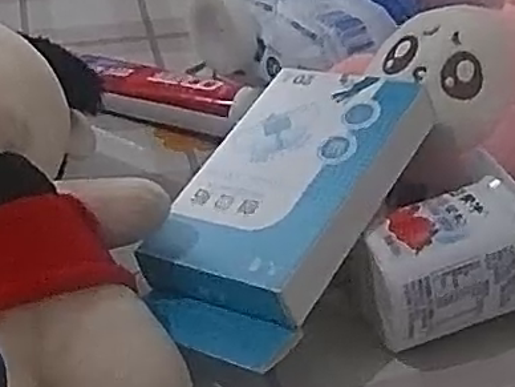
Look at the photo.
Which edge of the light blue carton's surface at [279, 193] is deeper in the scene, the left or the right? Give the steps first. Normal (right, down, forward): x=-0.32, y=-0.65, z=-0.69
Result: left
